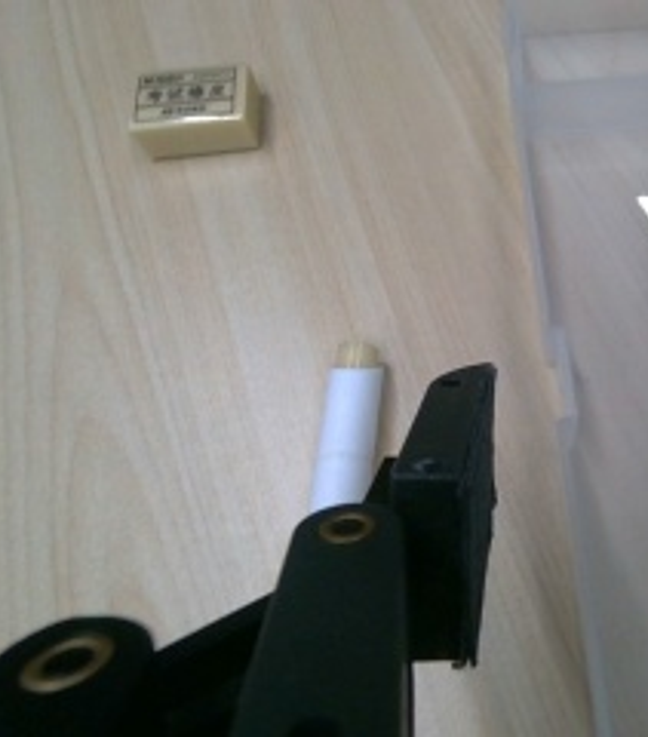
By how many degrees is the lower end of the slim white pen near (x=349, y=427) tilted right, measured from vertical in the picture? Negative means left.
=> -9
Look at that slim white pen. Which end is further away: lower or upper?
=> upper
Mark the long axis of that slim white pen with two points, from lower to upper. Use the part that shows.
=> (x=336, y=514) and (x=362, y=342)
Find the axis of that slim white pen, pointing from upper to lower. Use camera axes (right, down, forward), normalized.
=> (-0.16, 0.93, -0.35)
